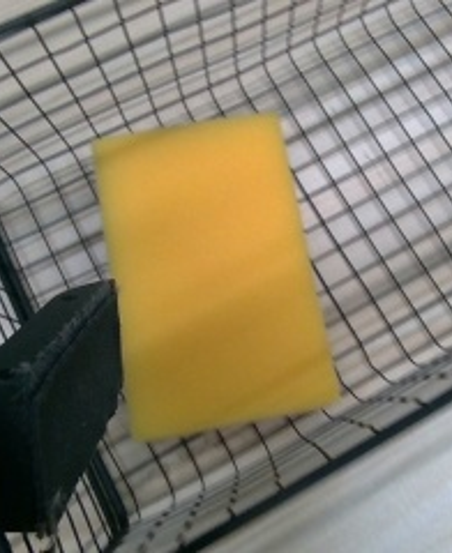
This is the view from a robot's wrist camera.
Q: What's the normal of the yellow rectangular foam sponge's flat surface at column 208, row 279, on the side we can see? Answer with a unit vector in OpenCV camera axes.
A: x=-0.05, y=-0.22, z=-0.97
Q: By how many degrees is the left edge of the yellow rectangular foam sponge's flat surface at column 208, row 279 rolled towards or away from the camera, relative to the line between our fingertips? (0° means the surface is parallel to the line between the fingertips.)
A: 1° towards.
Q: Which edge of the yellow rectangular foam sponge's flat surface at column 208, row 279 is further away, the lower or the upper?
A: Upper.
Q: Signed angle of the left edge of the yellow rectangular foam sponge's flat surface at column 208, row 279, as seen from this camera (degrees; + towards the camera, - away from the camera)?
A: -5
